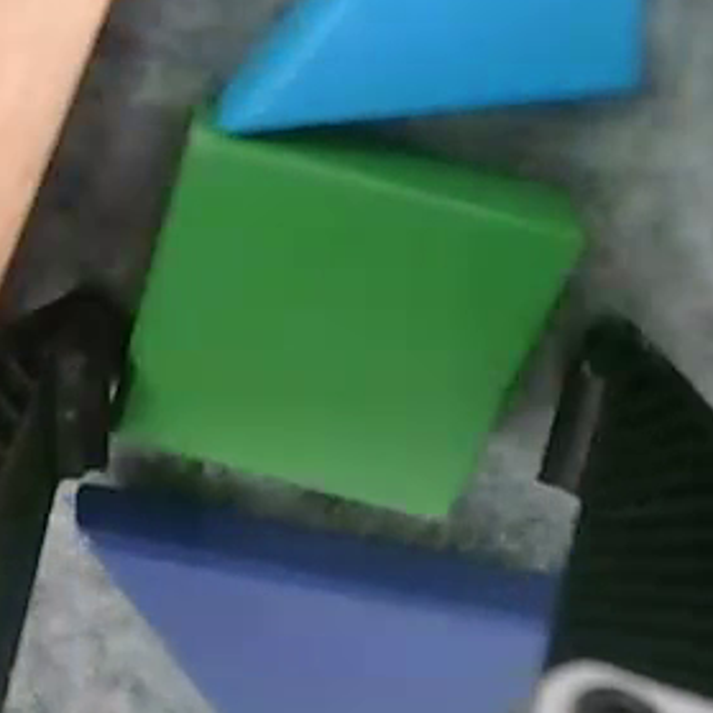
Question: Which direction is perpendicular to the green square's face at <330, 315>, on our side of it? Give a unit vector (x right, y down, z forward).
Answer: [0.06, 0.60, -0.79]

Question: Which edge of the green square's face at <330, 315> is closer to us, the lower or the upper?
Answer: upper

